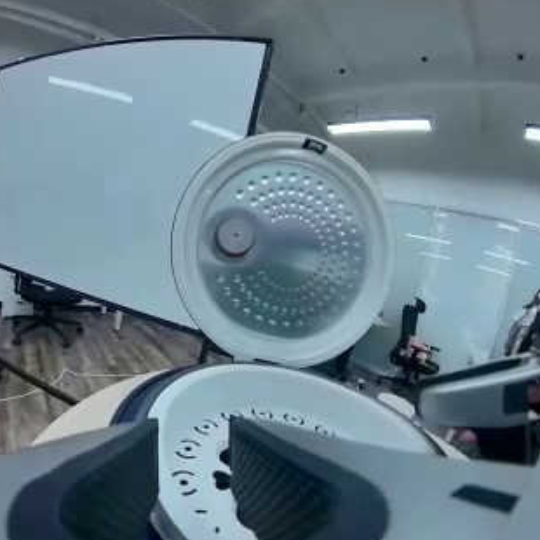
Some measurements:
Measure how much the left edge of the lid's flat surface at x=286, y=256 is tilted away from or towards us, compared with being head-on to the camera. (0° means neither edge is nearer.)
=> Towards by 21°
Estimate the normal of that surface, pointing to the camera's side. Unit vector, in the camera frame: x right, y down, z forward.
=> (0.29, 0.03, -0.96)
